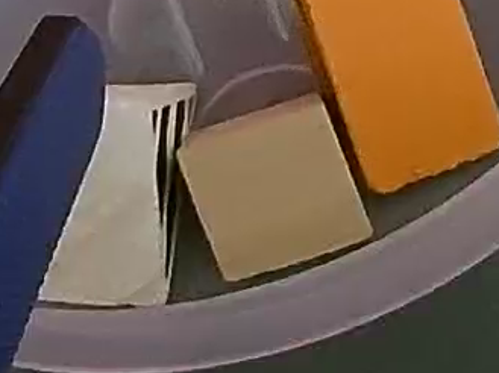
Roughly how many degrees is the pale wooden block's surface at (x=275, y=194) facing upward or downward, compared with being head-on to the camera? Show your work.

Normal (right, down, forward): (-0.04, 0.15, -0.99)
Result: 9° down

